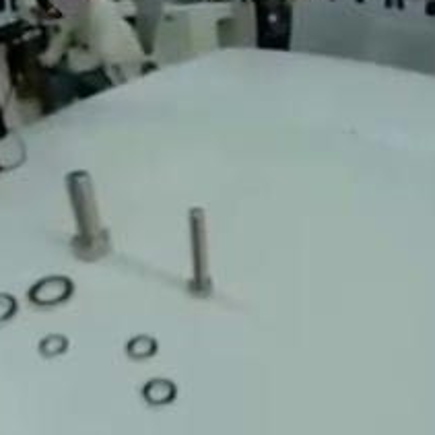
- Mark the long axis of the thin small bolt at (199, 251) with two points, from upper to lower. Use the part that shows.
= (196, 206) and (201, 296)
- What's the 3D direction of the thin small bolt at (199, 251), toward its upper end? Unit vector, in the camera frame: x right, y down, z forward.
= (-0.03, -0.87, -0.49)
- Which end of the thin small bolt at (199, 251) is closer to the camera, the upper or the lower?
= upper
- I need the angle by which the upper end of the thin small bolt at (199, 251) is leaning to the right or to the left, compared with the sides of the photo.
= 4° left
